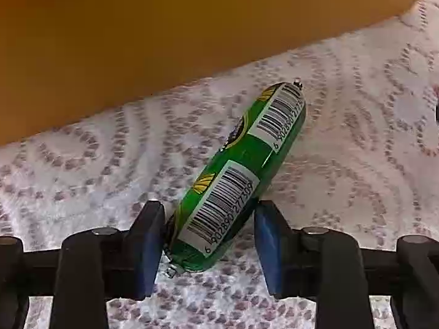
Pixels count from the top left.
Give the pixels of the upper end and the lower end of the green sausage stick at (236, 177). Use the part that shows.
(299, 83) and (172, 270)
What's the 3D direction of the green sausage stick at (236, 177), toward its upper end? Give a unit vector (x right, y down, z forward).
(0.49, -0.68, 0.54)
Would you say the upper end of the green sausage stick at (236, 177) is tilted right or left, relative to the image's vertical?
right
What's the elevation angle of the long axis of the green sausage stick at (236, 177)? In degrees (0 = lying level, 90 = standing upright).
10°
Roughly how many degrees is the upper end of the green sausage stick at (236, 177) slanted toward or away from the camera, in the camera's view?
35° away from the camera
